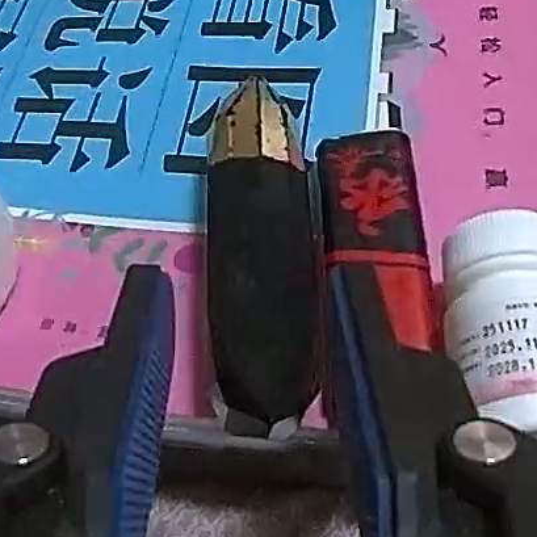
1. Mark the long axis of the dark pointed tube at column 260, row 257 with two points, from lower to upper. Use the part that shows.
column 269, row 435 and column 250, row 78
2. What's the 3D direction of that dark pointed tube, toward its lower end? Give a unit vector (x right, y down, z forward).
x=0.05, y=0.87, z=-0.49
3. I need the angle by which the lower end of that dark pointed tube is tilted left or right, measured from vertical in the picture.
Right by 3 degrees.
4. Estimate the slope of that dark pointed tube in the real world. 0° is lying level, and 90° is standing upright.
4 degrees.
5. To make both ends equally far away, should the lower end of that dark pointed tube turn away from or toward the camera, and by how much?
Turn it away from the camera by 32 degrees.
